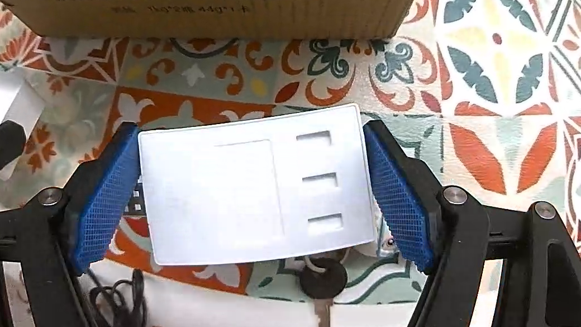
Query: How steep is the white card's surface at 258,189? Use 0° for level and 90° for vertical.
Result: 10 deg
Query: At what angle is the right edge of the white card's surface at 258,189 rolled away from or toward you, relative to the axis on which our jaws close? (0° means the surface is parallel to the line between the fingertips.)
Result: toward by 4 deg
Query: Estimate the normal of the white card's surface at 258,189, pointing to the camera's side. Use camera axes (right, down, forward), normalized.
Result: x=0.05, y=0.04, z=-1.00
